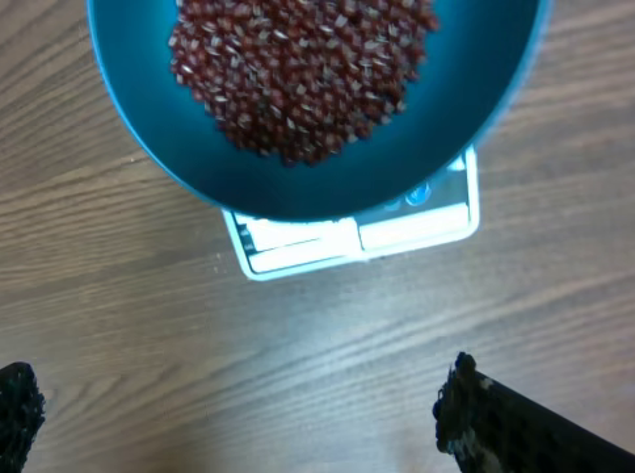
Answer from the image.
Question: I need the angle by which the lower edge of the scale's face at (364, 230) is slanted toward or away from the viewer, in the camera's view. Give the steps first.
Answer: Normal (right, down, forward): x=0.08, y=0.42, z=-0.91
Result: Away from the viewer by 24 deg

